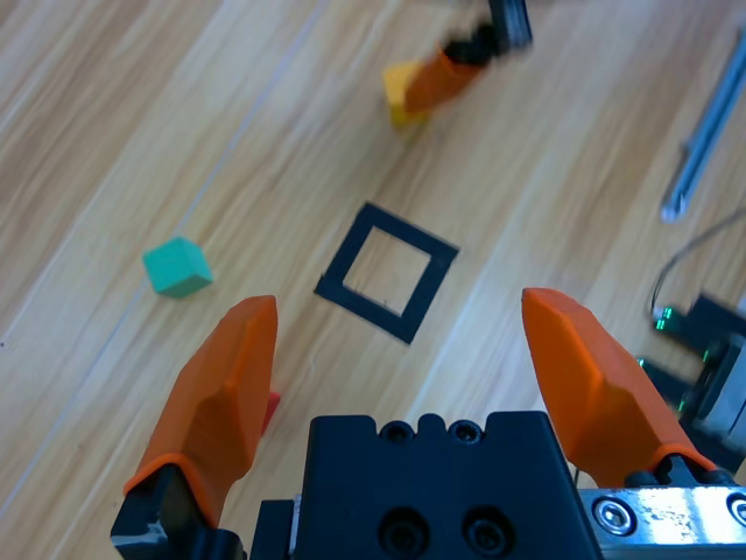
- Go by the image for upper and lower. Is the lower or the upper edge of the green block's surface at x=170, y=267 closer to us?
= lower
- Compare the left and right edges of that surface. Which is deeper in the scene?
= left
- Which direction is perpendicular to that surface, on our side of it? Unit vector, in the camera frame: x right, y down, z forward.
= (-0.09, -0.17, -0.98)
